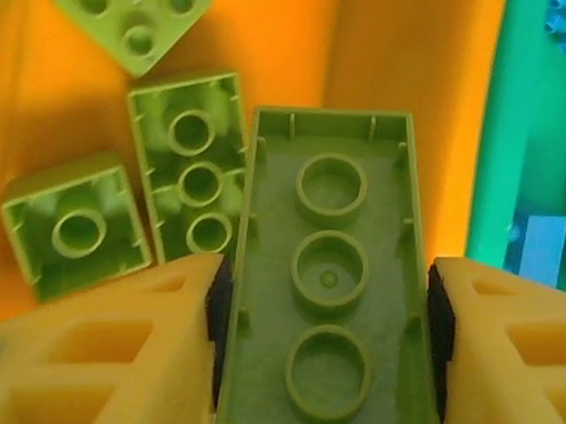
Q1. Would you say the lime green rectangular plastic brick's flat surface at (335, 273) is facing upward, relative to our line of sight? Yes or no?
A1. yes

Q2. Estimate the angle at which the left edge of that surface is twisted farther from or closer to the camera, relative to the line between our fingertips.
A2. 4° closer to the camera

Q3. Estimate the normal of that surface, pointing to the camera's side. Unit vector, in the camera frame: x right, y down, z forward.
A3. x=0.02, y=-0.40, z=-0.92

